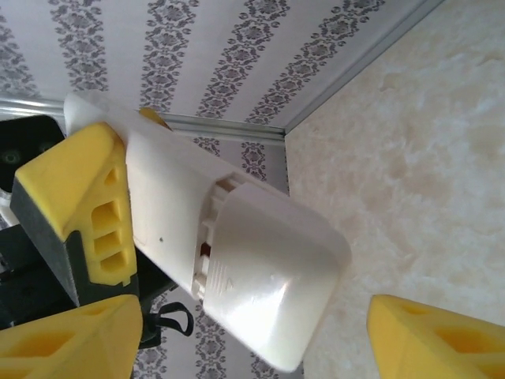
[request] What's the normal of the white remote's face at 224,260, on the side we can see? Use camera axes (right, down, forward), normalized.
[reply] [-0.58, 0.30, -0.76]
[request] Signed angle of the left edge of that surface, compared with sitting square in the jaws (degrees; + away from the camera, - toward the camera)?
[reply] 36
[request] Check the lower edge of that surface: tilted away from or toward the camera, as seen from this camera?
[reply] away from the camera
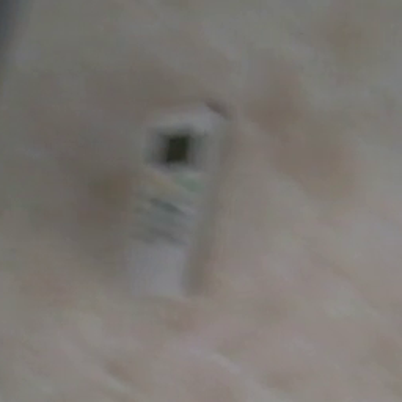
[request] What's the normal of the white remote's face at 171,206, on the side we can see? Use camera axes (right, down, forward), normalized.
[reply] [-0.58, -0.36, -0.73]
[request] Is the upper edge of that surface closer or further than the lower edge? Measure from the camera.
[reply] further
